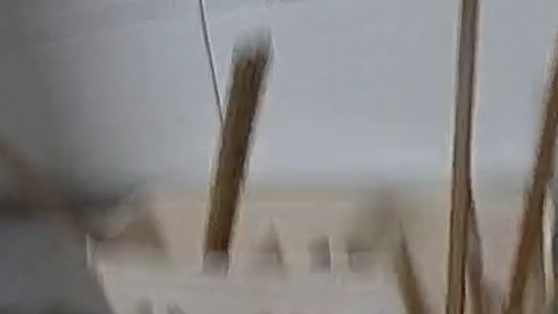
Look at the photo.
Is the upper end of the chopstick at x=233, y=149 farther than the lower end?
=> nope
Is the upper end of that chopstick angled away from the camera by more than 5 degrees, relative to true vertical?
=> nope
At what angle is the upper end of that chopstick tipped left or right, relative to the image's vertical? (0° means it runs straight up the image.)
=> right by 11 degrees
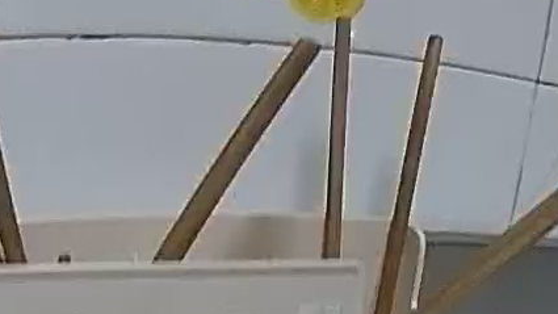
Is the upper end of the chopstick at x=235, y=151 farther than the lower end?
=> nope
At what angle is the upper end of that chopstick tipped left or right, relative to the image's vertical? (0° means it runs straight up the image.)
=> right by 34 degrees
